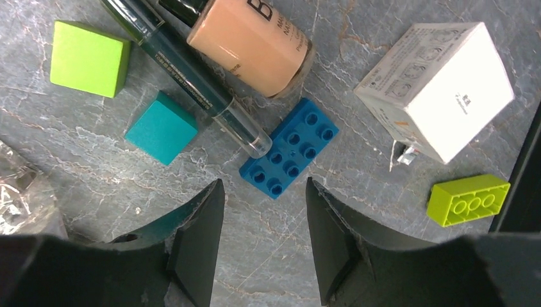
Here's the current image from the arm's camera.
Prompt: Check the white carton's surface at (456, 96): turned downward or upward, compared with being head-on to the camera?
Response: Down

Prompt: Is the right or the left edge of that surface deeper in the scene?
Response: Right

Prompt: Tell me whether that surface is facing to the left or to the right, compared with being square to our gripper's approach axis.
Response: Right

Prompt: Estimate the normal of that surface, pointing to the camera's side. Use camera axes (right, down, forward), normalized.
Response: x=0.29, y=0.40, z=-0.87

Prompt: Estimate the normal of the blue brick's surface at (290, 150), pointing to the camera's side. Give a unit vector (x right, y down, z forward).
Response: x=0.26, y=0.36, z=-0.89

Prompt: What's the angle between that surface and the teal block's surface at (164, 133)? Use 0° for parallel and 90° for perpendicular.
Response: 2 deg

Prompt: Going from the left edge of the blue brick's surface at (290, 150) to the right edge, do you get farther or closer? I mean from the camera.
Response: Farther

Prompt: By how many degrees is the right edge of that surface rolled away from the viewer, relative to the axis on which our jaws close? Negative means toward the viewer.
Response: 15

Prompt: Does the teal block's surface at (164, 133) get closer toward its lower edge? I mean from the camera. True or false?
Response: False

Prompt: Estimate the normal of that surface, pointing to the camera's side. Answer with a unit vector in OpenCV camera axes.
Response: x=0.28, y=0.39, z=-0.88

